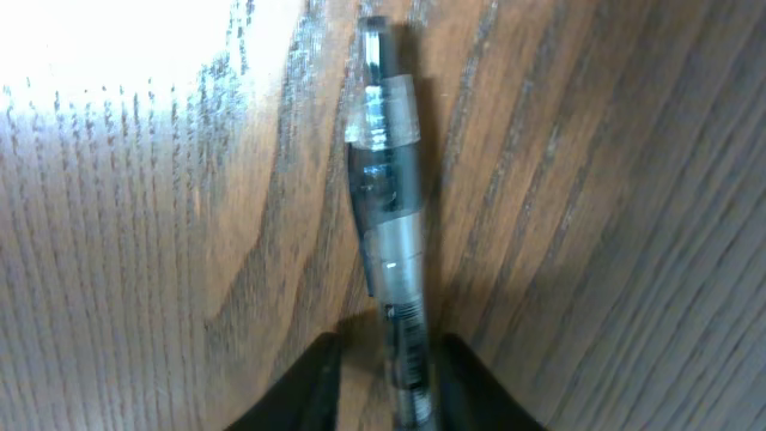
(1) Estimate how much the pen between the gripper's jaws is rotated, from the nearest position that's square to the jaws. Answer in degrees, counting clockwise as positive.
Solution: -6
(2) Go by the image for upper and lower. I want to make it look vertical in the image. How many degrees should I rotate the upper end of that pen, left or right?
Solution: turn it 5 degrees right
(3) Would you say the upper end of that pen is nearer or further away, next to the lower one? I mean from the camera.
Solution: nearer
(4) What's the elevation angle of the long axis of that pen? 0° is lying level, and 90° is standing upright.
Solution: 3 degrees
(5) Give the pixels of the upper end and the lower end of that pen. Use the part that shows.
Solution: x=372, y=17 and x=411, y=430
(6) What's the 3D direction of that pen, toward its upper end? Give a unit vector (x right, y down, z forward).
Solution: x=-0.10, y=-0.93, z=-0.34
